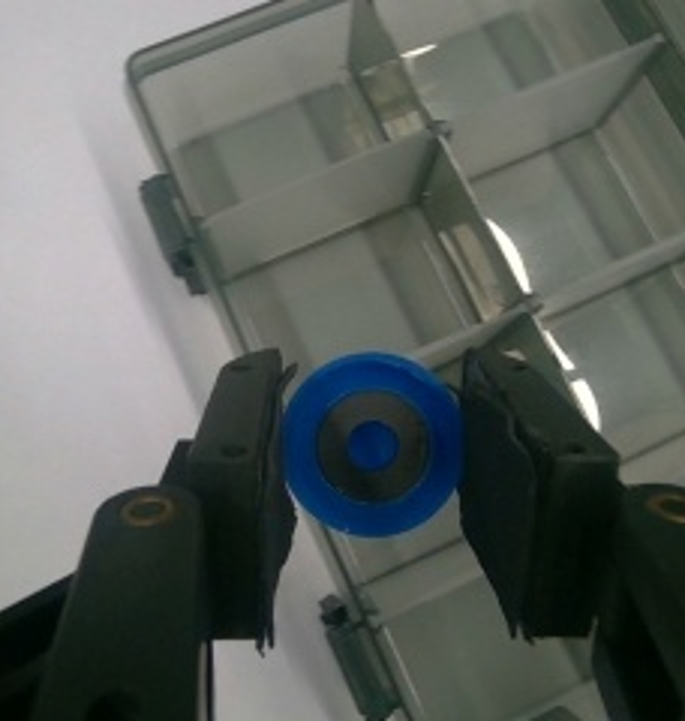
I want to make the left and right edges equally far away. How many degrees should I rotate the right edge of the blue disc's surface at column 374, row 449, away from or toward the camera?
Turn it toward the camera by 5°

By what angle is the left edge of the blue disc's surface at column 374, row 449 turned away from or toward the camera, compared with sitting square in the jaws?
0°

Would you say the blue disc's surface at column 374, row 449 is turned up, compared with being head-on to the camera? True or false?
False

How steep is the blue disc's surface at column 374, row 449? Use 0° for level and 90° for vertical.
15°

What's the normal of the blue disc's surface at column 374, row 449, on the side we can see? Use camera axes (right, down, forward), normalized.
x=0.04, y=0.08, z=-1.00

